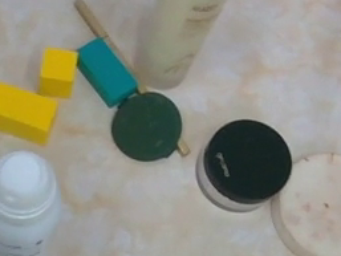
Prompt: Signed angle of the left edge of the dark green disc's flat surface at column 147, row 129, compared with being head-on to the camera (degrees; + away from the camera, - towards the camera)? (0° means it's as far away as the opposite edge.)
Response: -5

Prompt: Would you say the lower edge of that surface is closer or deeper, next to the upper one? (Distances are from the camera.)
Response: closer

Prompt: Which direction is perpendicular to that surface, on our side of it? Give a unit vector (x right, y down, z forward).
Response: x=0.12, y=-0.32, z=-0.94

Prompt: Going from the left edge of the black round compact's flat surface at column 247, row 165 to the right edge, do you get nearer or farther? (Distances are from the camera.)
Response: farther

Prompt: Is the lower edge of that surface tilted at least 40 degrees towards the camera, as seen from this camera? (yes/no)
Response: no

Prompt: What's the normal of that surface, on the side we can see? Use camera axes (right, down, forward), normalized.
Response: x=0.26, y=-0.43, z=-0.87

